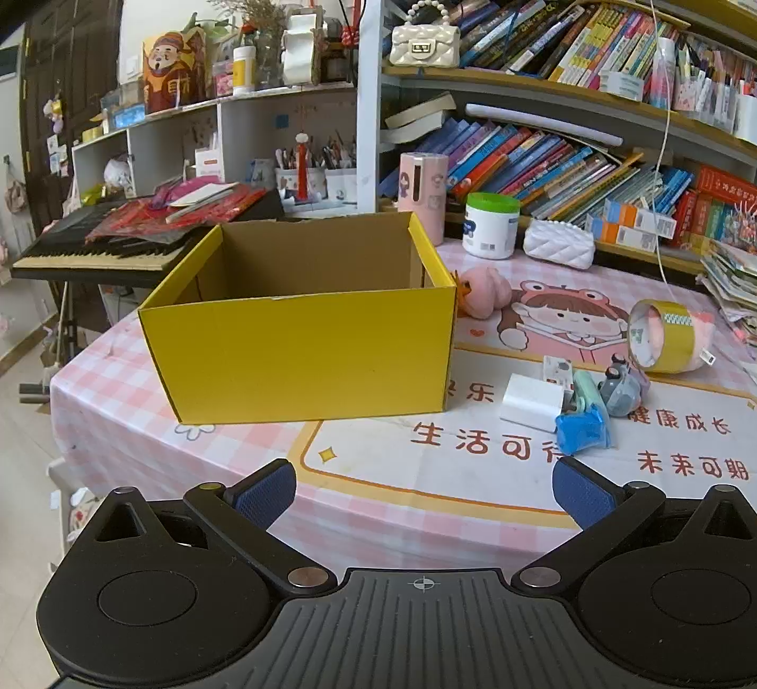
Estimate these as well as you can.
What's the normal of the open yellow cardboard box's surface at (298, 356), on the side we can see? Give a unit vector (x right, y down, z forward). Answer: [0.07, 0.56, -0.83]
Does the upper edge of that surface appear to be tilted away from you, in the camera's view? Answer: no
